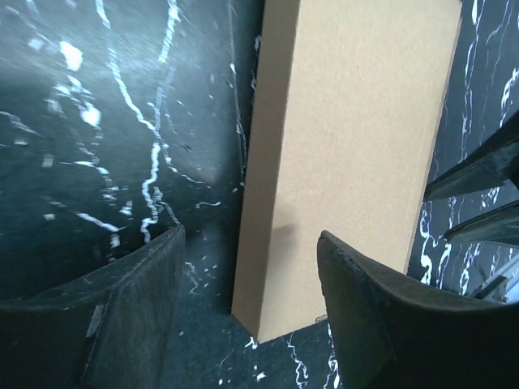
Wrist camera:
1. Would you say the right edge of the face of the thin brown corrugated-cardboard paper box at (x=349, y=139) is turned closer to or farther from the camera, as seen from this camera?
Farther.
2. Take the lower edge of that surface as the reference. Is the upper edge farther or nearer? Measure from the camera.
Nearer.
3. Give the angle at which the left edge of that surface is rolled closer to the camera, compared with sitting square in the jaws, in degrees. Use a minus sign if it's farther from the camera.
34
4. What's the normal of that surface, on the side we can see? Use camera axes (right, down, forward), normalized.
(0.57, 0.23, -0.79)
